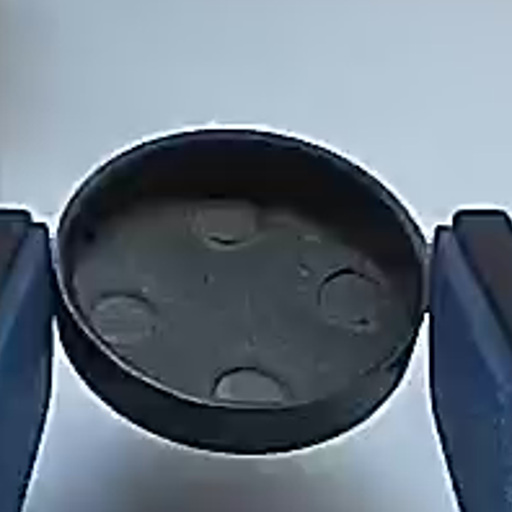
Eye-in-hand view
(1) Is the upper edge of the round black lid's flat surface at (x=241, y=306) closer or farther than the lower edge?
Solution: Farther
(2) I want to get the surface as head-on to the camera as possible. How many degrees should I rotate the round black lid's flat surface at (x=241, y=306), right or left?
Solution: Turn it 7° left
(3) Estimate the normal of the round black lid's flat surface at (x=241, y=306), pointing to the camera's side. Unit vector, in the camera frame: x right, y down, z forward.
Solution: (0.10, -0.64, -0.76)
